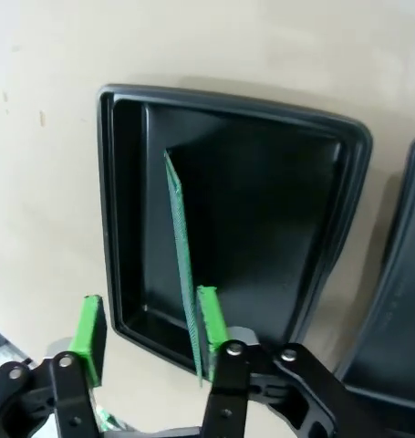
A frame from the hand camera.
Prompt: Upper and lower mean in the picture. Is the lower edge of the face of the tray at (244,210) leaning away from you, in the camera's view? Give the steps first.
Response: Normal (right, down, forward): [-0.42, 0.39, -0.82]
Result: yes

